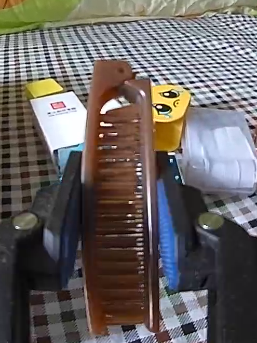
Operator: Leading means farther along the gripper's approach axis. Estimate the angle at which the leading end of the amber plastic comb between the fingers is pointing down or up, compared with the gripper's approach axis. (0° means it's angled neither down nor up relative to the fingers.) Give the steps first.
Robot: Ends: upper (116, 59); lower (125, 335)
Axis, lower to upper (right, down, forward): (-0.04, -0.99, 0.12)
Fingers: (-0.04, -0.53, 0.85)
Result: Up by 51°.
